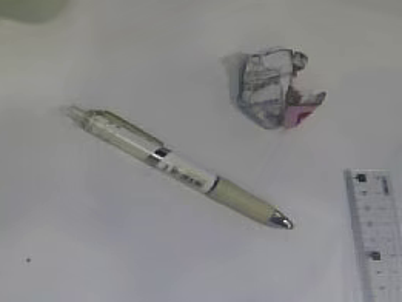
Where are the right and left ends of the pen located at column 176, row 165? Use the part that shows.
column 291, row 230 and column 67, row 103
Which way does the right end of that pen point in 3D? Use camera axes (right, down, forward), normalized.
x=0.83, y=0.52, z=0.22
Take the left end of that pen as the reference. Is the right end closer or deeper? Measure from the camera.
deeper
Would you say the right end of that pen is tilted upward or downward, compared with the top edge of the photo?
downward
